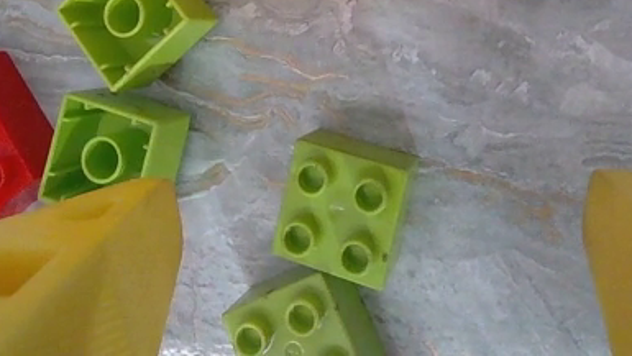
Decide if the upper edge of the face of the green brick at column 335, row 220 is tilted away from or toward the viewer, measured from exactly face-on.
toward
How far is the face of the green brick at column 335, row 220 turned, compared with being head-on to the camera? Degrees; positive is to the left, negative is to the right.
16
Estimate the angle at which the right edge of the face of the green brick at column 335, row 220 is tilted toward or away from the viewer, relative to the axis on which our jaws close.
toward by 12 deg
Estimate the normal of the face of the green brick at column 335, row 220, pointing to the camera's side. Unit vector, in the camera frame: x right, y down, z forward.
(-0.30, 0.20, -0.93)
